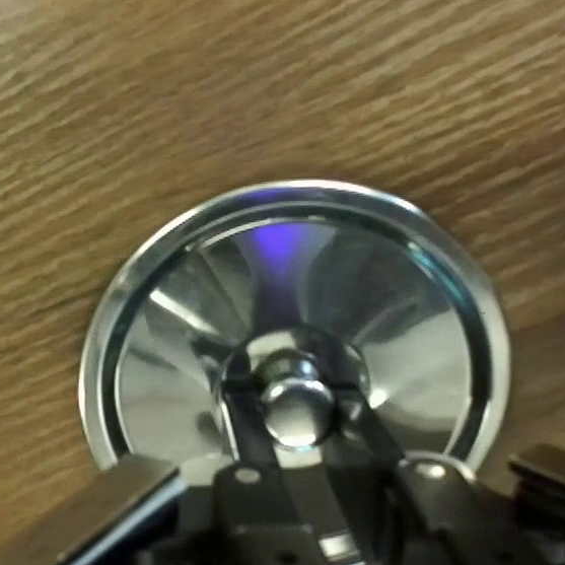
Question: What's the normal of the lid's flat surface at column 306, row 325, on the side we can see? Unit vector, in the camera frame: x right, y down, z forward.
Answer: [0.10, 0.25, -0.96]

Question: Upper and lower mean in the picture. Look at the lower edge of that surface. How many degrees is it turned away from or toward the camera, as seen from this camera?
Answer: 18 degrees away from the camera.

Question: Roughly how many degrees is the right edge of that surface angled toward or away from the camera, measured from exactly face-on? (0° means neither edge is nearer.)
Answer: 8 degrees away from the camera.

